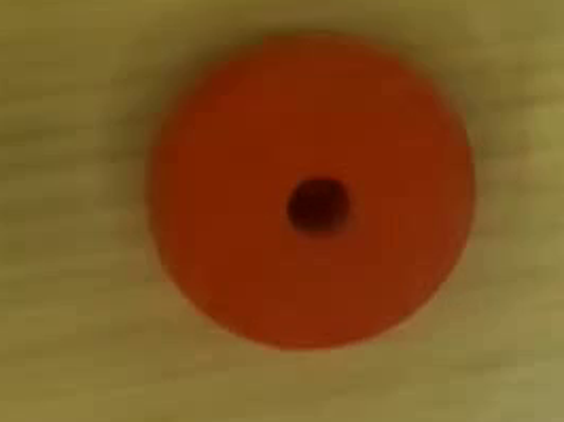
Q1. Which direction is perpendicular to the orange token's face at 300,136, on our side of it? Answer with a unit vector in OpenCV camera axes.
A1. [0.15, 0.36, -0.92]

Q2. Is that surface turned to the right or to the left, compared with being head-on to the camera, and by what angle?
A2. right by 10°

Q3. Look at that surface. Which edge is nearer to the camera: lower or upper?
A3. upper

